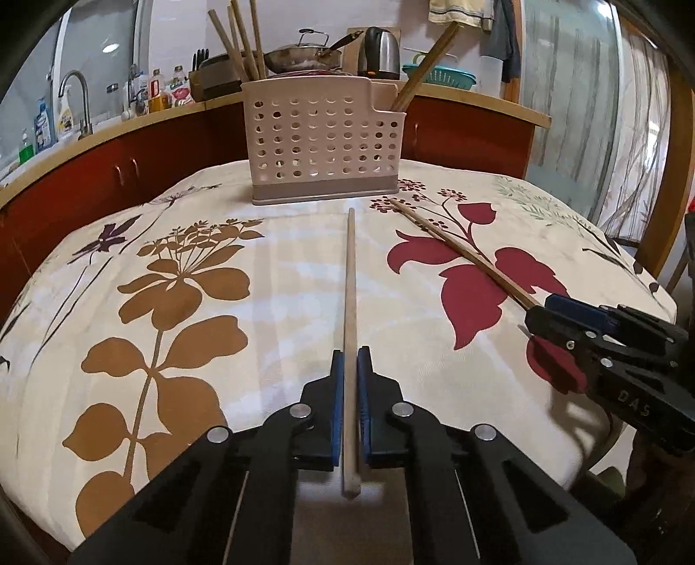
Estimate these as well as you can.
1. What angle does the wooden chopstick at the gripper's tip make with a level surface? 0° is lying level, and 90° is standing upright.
0°
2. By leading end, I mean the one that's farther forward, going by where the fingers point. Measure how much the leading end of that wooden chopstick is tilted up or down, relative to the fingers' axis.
Up by 26°
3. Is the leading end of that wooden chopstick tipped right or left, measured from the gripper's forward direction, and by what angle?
Right by 1°
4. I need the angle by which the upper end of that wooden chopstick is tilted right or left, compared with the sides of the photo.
0°
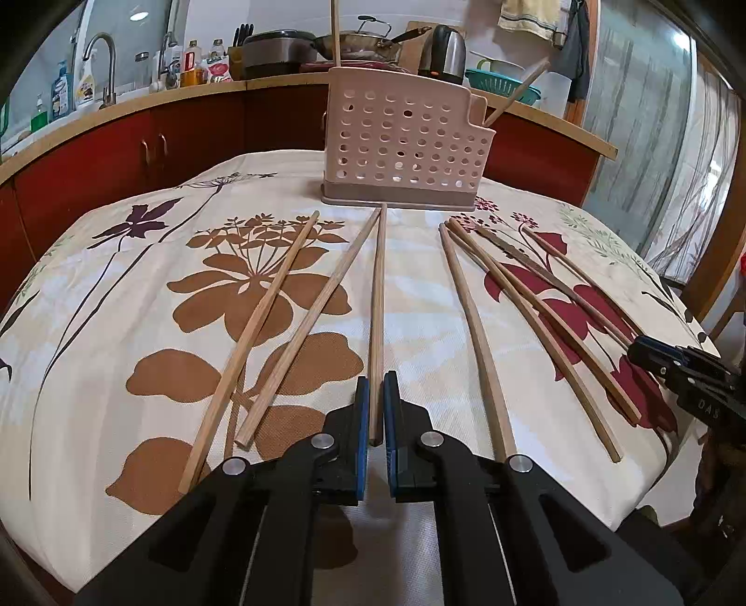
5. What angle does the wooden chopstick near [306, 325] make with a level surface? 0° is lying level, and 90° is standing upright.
1°
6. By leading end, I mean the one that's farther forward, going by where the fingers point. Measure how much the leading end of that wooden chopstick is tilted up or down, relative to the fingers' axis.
Up by 26°
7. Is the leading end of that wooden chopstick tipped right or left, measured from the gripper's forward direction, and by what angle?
Right by 16°
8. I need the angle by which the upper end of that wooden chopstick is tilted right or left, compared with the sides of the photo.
Right by 31°
